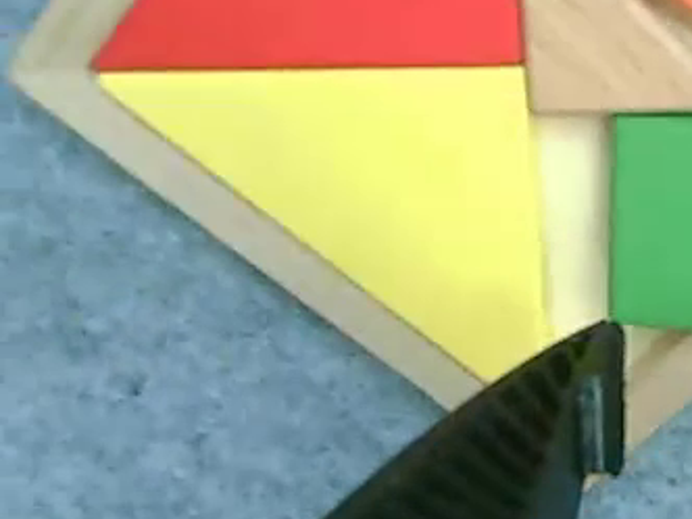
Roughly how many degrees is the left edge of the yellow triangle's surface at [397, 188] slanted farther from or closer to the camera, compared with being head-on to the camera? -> 18° farther.
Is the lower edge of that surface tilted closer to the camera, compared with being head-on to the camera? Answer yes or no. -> No.
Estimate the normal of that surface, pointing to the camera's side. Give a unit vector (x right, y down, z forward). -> (-0.32, 0.49, -0.81)
